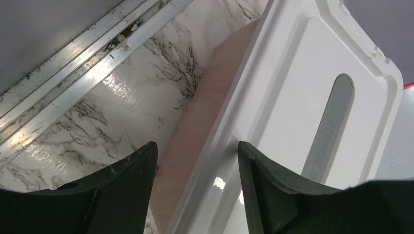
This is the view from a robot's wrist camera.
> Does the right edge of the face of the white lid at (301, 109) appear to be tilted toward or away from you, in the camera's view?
Away from me
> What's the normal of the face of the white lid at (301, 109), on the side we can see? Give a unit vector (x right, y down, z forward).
x=0.40, y=0.01, z=-0.92
